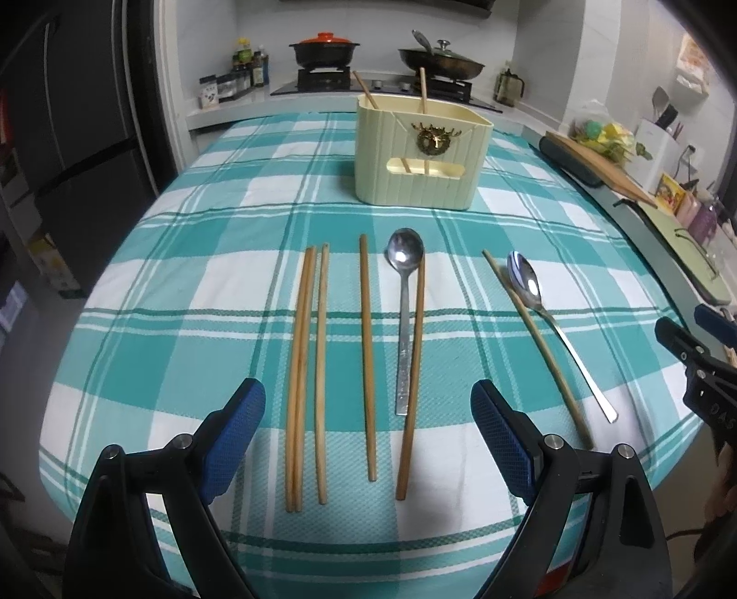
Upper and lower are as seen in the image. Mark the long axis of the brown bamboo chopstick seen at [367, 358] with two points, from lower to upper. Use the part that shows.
[372, 481] and [363, 234]
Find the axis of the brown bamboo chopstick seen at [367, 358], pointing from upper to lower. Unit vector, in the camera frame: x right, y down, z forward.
[0.04, 0.76, -0.64]
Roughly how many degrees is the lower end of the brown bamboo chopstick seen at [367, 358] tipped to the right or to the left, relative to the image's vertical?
2 deg right.
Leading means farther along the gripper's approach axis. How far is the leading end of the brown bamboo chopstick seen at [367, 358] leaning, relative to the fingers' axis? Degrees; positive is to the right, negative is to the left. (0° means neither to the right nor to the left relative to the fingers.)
-2
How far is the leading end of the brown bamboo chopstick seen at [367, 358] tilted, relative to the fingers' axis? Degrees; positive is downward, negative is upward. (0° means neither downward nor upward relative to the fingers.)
-36
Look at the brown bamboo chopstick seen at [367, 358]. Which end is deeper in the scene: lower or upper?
Upper.
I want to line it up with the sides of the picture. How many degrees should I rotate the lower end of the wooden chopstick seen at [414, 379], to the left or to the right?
Turn it 5 deg right.
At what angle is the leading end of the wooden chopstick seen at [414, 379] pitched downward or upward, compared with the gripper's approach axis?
36 deg up.
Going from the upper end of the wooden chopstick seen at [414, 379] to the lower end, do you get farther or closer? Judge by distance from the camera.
Closer.
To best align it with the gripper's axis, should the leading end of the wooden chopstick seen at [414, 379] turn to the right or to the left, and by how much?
Turn it 12 deg left.
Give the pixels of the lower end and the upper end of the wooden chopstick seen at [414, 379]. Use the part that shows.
[399, 500] and [422, 256]
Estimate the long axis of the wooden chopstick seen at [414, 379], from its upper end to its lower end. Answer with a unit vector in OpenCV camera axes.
[-0.16, 0.75, -0.64]
